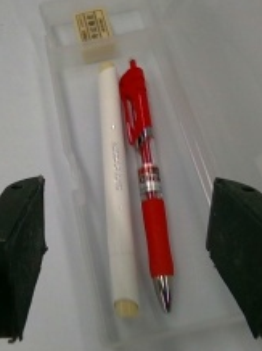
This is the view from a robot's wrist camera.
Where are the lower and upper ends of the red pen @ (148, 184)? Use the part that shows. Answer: (170, 311) and (128, 61)
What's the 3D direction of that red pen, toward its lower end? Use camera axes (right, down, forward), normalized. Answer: [0.13, 0.91, -0.40]
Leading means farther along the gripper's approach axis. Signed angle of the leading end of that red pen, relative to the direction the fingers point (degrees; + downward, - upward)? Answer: -48
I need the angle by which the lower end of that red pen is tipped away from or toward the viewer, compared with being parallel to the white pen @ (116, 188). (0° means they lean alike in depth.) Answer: toward by 1 deg
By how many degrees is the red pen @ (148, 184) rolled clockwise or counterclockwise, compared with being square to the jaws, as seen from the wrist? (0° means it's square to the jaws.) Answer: CCW by 7 deg
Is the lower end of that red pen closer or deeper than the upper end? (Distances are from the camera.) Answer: closer
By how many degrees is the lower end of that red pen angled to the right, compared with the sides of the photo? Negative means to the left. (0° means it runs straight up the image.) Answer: 10
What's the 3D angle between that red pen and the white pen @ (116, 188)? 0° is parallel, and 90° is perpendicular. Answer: 3 deg
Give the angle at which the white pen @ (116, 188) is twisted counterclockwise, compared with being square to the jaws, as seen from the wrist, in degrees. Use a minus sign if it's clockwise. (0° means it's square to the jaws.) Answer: 4
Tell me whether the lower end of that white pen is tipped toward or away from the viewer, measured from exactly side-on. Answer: toward
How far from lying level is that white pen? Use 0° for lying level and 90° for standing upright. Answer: 1 deg
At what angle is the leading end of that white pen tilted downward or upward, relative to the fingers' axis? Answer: up by 49 deg
